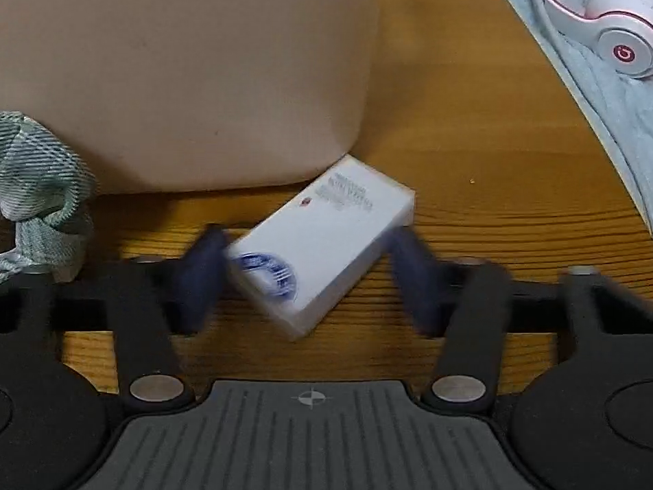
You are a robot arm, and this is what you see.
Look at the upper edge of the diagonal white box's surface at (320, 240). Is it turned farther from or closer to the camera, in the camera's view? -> farther from the camera
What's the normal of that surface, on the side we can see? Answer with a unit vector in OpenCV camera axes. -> x=0.02, y=-0.56, z=-0.83
